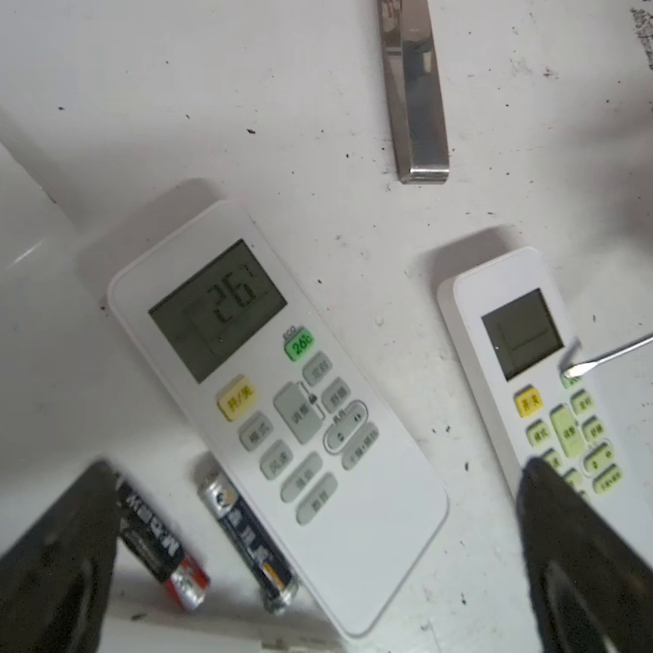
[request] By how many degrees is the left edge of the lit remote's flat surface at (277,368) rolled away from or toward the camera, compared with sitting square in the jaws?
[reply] 20° toward the camera.
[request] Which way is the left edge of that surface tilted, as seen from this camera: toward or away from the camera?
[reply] Toward the camera.
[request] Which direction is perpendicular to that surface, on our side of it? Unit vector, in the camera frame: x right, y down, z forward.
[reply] x=0.38, y=-0.09, z=-0.92
